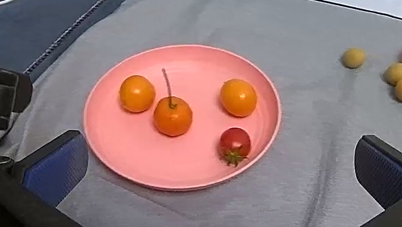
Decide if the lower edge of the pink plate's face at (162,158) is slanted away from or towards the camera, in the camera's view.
Towards.
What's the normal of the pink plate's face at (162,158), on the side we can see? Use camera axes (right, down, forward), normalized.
(-0.02, -0.65, -0.76)
